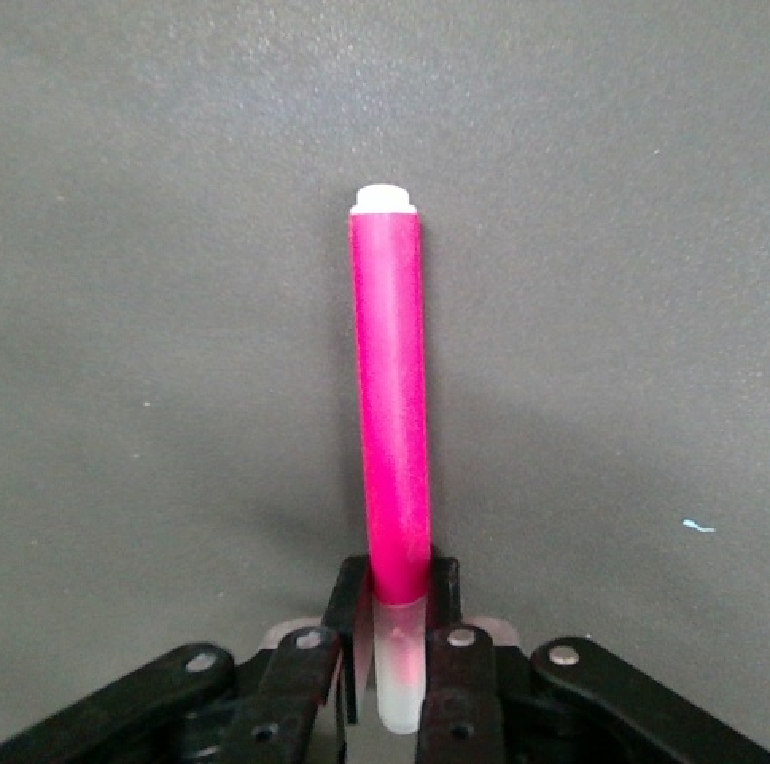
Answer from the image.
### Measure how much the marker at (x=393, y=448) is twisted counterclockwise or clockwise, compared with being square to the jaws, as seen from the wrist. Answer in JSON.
{"direction": "none", "degrees": 0}

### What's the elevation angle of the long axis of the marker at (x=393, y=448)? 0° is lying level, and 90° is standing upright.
4°

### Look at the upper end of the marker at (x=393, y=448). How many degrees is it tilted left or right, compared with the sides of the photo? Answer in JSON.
{"direction": "left", "degrees": 2}

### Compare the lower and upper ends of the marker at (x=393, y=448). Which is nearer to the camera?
Upper

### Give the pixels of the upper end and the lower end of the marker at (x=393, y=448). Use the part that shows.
(x=382, y=185) and (x=405, y=733)

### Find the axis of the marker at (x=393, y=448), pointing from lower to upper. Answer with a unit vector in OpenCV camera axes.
[-0.04, -0.97, -0.22]

